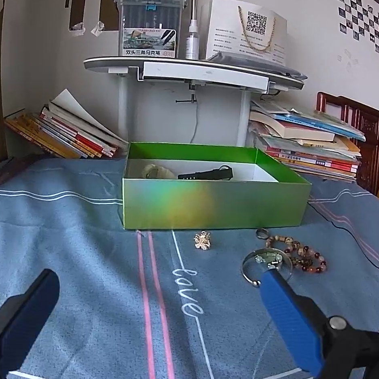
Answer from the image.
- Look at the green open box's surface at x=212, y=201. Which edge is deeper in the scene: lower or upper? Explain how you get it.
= Normal (right, down, forward): x=0.18, y=0.42, z=-0.89
Result: Lower.
